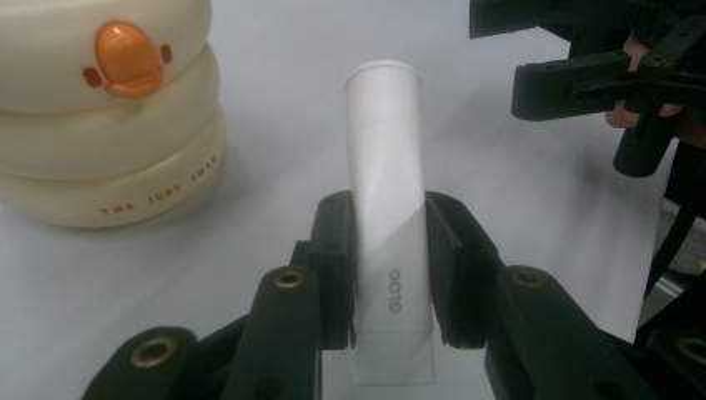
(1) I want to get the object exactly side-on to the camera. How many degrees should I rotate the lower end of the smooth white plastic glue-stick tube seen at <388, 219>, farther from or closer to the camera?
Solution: Turn it farther from the camera by 6°.
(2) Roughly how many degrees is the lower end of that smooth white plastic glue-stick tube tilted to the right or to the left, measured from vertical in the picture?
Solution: Right by 2°.
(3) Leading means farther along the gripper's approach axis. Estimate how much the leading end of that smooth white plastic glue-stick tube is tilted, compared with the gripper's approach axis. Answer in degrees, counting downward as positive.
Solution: -64
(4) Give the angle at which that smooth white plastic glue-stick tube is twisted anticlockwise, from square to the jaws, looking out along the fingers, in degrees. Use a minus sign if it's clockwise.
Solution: 2
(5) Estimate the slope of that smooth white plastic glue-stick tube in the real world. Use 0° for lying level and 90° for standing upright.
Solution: 28°.
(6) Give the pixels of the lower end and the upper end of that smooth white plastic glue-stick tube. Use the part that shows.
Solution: <395, 384> and <382, 61>
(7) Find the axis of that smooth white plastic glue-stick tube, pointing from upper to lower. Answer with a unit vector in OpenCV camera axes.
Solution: x=0.03, y=0.99, z=-0.15
